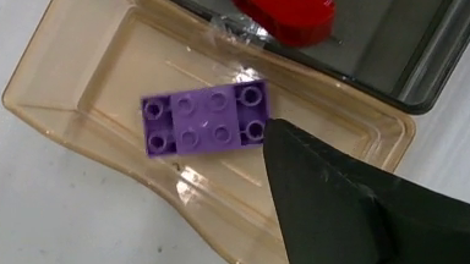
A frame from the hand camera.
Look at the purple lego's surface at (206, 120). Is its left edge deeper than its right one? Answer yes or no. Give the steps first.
Normal (right, down, forward): (-0.15, 0.03, -0.99)
Result: yes
